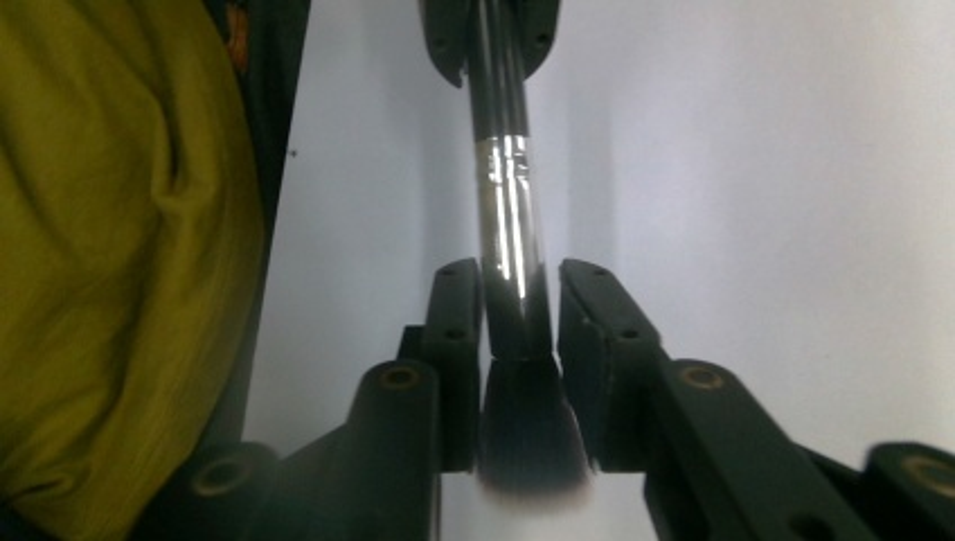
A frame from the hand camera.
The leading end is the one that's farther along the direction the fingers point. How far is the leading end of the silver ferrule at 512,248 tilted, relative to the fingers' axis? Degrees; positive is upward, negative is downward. 70
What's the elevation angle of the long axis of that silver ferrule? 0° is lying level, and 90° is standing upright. 5°
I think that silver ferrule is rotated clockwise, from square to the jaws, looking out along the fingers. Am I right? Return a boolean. false
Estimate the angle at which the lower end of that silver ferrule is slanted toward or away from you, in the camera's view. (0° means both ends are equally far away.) toward me by 4°
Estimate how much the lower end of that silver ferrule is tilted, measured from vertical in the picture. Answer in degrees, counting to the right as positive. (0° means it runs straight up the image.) 7
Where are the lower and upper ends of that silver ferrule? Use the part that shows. 526,359 and 497,136
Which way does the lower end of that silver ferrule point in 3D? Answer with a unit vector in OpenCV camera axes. (0.13, 0.99, -0.03)
